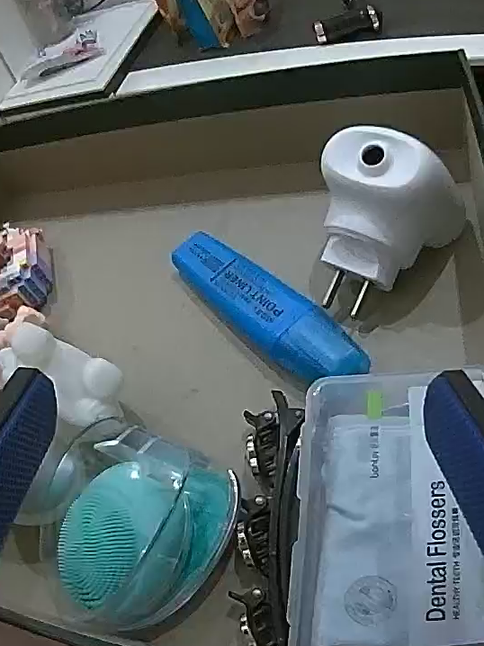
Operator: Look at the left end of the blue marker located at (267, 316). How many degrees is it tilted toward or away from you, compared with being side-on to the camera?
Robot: 38 degrees away from me
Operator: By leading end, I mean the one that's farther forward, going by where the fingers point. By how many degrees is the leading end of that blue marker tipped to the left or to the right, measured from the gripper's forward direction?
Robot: 37 degrees to the left
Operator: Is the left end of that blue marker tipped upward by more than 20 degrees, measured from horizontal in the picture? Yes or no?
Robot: yes
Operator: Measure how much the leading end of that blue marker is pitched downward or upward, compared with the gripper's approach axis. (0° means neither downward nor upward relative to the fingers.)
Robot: 16 degrees upward
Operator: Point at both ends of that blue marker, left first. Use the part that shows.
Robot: (179, 243) and (356, 387)
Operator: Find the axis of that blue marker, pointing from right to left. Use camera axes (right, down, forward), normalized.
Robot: [-0.59, -0.52, 0.62]
